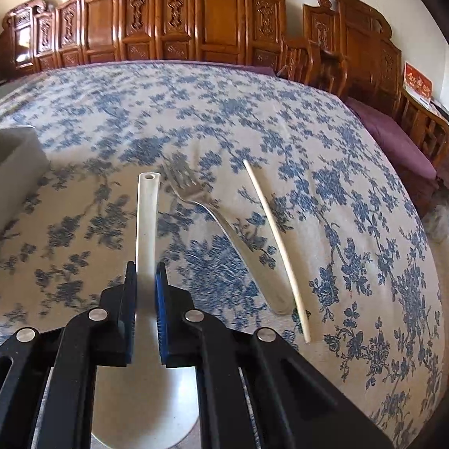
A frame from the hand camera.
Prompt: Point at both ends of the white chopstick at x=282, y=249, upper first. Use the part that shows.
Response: x=243, y=159 and x=308, y=343

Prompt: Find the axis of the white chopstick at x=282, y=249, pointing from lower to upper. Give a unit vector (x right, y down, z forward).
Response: [-0.22, -0.78, 0.58]

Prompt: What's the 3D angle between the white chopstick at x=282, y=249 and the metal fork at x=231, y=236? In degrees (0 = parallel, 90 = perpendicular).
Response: 23 deg

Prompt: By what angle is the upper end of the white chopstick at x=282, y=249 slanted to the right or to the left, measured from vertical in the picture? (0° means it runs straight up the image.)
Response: To the left by 19 deg

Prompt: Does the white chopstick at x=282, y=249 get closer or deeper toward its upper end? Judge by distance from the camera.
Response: Deeper

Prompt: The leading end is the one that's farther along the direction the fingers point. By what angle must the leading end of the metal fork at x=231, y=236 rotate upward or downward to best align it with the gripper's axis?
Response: Turn it downward by 31 deg

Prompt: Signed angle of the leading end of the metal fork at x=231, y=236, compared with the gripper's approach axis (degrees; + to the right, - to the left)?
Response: -26

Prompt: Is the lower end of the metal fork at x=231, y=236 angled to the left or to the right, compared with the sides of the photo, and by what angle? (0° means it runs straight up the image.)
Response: To the right by 38 deg

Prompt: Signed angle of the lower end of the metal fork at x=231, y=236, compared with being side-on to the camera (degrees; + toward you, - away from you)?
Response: 28

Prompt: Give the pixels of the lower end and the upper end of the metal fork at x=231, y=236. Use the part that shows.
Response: x=288, y=315 and x=167, y=161

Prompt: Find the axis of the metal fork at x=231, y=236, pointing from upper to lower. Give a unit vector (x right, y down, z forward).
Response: [0.57, 0.69, -0.44]

